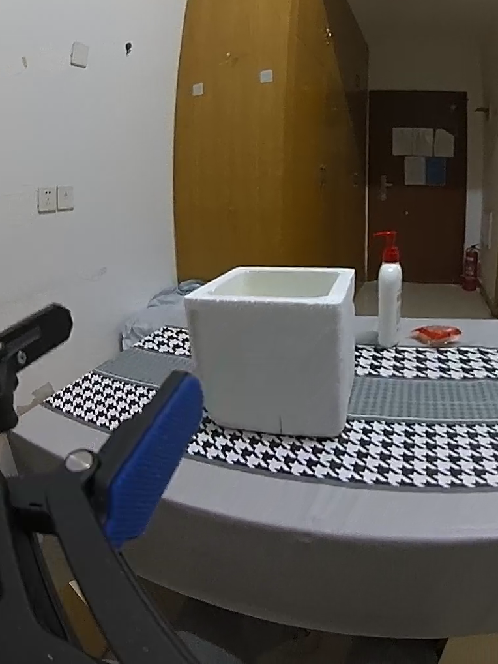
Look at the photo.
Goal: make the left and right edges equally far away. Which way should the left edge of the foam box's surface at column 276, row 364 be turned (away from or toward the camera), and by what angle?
turn it toward the camera by 15°
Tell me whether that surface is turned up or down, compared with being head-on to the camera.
down
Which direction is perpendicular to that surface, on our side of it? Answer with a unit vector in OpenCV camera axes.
[-0.31, 0.33, -0.89]
